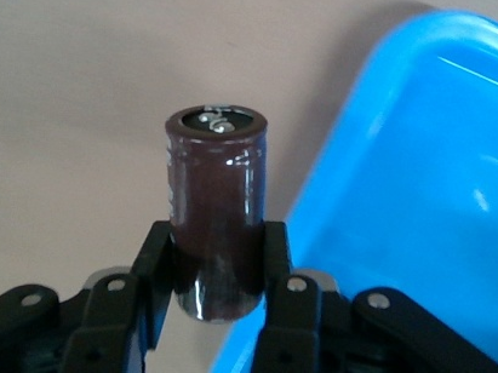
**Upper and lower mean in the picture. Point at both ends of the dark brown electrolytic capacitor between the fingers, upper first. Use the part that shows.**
(215, 106) and (219, 320)

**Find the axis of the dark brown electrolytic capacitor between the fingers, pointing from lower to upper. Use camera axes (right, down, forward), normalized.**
x=0.00, y=-0.90, z=-0.43

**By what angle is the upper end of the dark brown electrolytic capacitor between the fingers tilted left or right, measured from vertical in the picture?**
left by 1°

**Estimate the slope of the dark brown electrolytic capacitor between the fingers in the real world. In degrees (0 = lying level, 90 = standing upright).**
0°

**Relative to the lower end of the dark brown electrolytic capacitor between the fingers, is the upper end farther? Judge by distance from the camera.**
no

